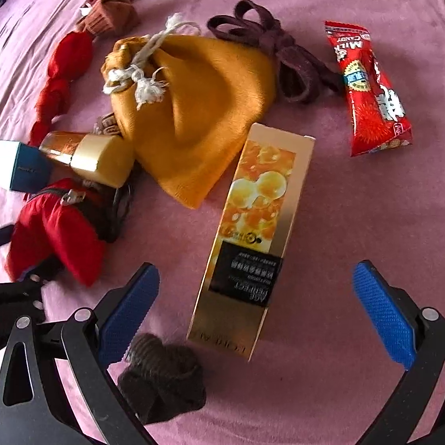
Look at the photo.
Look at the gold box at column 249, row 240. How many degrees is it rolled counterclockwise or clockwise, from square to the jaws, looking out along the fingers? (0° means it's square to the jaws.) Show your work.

Ends: upper column 279, row 128; lower column 218, row 352
Axis, lower to upper (right, down, forward): [0.27, -0.96, 0.00]
Fingers: [0.13, -0.36, 0.92]
Result: CW by 16°

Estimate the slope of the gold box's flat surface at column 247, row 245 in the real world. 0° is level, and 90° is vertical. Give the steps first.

Normal (right, down, forward): [-0.20, -0.06, -0.98]
Up: [-0.22, -0.02, -0.98]
Result: 2°

